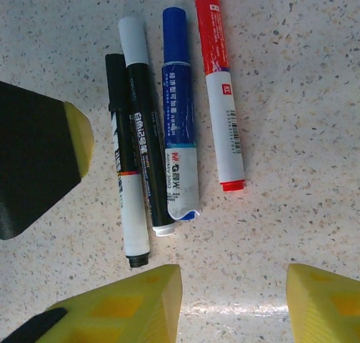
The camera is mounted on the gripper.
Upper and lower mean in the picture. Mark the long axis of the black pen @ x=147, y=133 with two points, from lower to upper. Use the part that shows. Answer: x=163, y=236 and x=130, y=16
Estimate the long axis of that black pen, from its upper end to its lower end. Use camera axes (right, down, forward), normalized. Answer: x=0.15, y=0.99, z=-0.03
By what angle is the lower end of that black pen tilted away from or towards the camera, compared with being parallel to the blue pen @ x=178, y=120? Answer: 4° towards
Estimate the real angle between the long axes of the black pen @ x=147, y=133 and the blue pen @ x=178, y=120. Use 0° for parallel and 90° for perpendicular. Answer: 7°
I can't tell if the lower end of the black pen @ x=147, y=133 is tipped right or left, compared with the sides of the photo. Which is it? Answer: Right
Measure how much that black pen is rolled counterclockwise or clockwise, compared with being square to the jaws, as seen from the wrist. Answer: 9° counterclockwise
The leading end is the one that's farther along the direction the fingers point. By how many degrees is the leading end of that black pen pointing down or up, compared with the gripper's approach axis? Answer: 64° up
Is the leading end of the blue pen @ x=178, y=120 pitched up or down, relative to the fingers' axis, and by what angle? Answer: 67° up
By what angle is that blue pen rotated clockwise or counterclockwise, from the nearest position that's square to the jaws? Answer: 2° counterclockwise
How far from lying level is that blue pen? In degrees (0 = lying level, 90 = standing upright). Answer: 1°
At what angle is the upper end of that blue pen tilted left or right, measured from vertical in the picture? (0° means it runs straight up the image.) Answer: 3° left
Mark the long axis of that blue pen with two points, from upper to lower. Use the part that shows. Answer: x=173, y=7 and x=183, y=220
